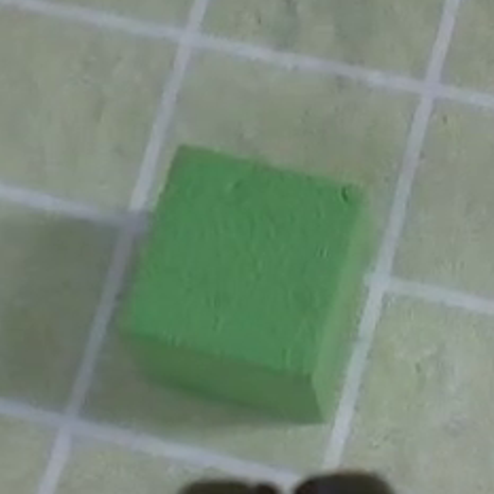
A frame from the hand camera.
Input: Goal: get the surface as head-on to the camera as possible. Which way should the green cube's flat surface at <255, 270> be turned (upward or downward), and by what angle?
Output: turn it 18 degrees down
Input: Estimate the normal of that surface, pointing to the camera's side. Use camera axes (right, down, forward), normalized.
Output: x=-0.09, y=-0.32, z=-0.94
